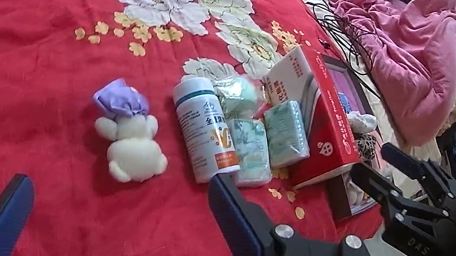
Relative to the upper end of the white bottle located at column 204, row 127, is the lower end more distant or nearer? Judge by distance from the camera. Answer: Nearer.
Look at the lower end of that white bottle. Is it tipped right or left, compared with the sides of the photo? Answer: Right.
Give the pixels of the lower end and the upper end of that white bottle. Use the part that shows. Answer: column 219, row 178 and column 187, row 76
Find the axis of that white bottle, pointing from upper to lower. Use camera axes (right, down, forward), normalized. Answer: x=0.32, y=0.91, z=-0.24
